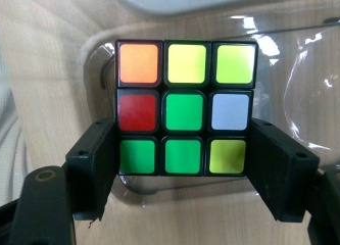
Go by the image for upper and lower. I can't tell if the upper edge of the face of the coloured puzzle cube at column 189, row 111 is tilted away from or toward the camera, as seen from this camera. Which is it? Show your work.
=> Normal (right, down, forward): x=0.06, y=0.20, z=-0.98
Result: toward the camera
